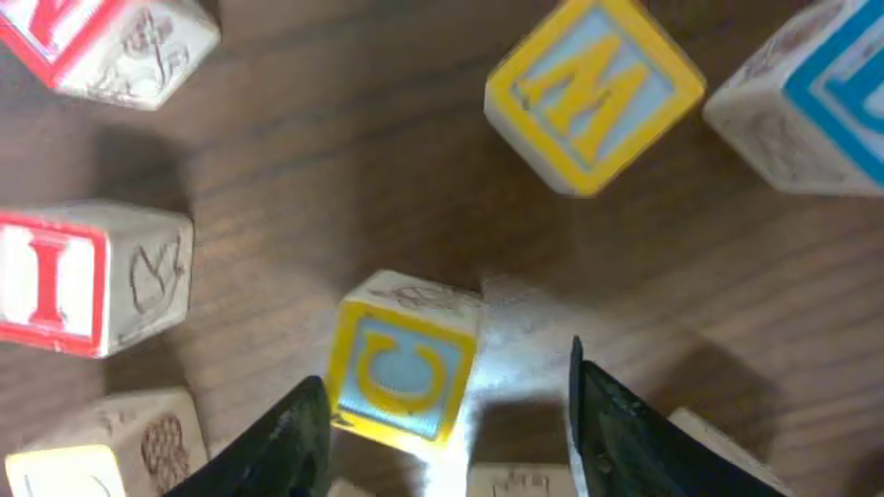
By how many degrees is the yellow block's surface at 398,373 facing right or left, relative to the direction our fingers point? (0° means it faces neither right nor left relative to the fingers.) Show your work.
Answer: Normal (right, down, forward): (-0.15, 0.04, -0.99)
Fingers: (0.00, -0.42, 0.91)
Result: Left by 10°.
